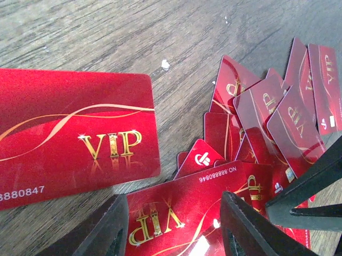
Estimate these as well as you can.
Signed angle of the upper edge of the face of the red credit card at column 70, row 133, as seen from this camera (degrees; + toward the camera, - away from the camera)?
-4

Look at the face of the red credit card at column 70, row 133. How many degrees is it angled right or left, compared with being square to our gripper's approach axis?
33° right.

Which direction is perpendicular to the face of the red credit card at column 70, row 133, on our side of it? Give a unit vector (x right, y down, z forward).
x=0.48, y=-0.09, z=-0.88

